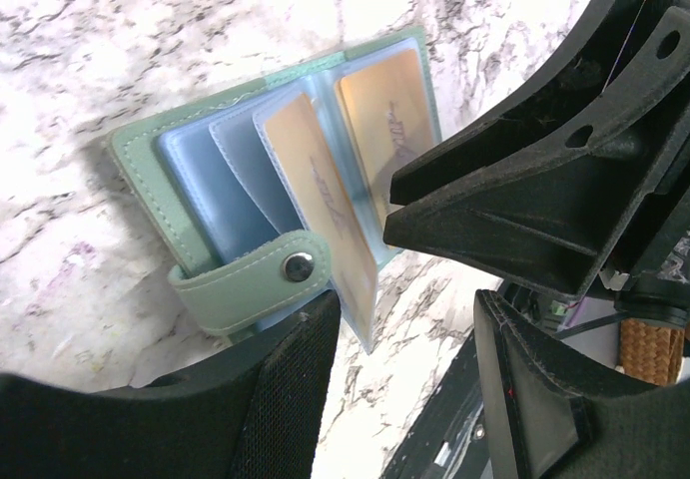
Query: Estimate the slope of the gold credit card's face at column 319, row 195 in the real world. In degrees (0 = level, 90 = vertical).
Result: 33°.
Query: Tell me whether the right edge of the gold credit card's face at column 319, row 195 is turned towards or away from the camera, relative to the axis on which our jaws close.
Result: Away.
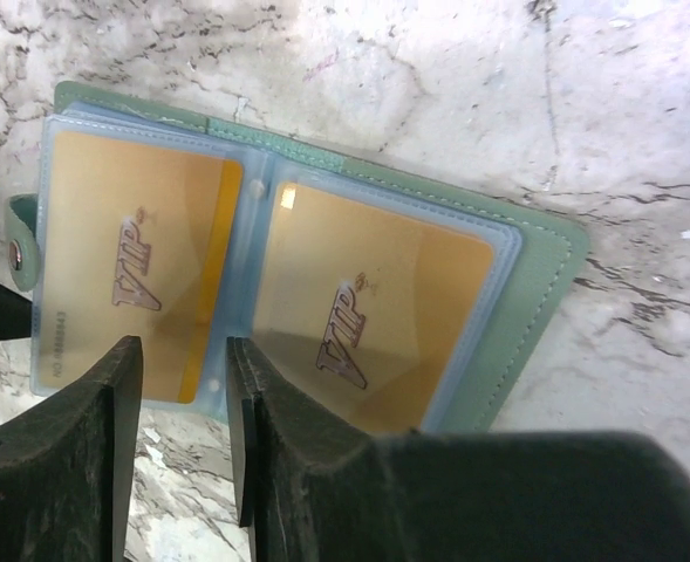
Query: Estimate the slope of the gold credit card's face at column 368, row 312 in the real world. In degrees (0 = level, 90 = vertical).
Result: 3°.
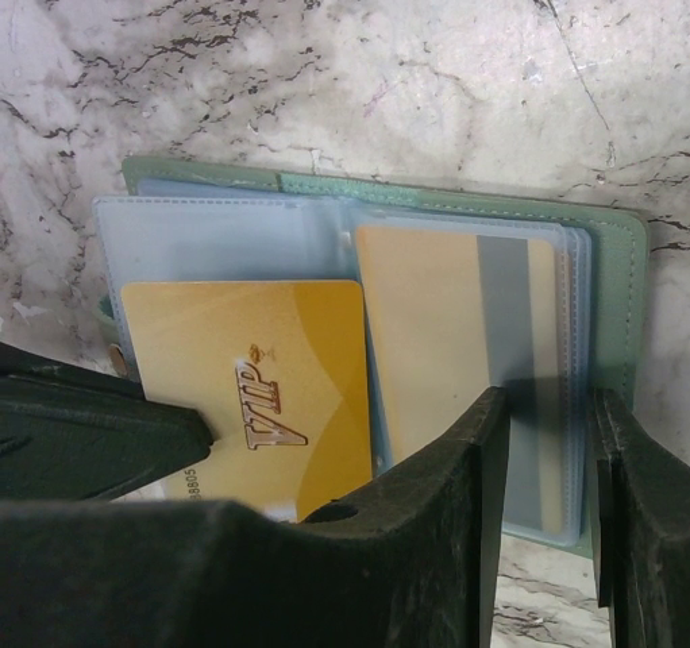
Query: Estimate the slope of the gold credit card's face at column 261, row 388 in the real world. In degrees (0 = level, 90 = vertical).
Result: 30°.
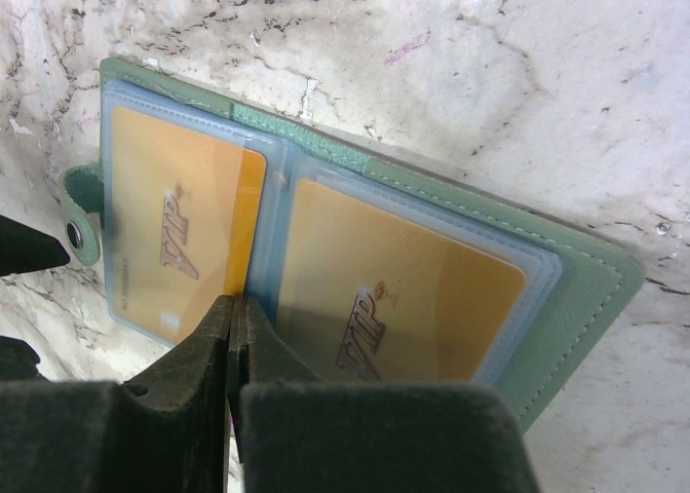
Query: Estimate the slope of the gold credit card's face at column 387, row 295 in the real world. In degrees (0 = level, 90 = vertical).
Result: 2°.
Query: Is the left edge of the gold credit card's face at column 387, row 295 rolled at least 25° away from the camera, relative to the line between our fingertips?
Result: Yes.
